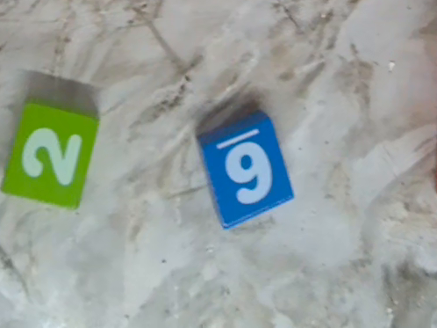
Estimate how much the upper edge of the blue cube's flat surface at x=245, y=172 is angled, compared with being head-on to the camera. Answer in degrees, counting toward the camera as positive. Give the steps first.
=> Normal (right, down, forward): (0.19, 0.22, -0.96)
Result: 14
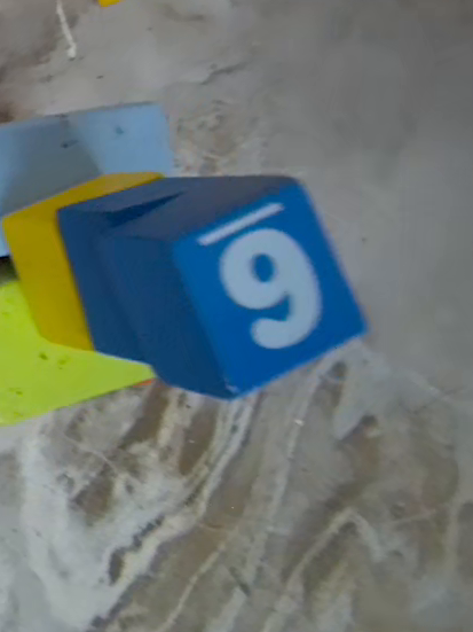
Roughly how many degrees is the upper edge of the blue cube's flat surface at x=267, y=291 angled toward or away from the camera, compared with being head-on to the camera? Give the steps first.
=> Normal (right, down, forward): (0.75, 0.08, -0.66)
Result: Toward by 5°
